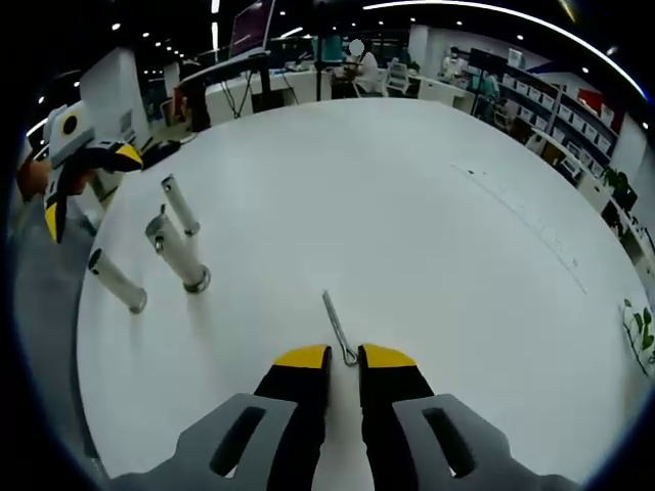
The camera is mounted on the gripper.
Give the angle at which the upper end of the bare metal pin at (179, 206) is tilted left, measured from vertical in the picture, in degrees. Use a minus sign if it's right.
29
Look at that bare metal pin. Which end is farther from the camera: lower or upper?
lower
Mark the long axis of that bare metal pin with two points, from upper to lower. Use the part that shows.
(165, 178) and (195, 233)
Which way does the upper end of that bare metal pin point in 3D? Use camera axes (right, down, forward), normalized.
[-0.02, -0.62, -0.78]
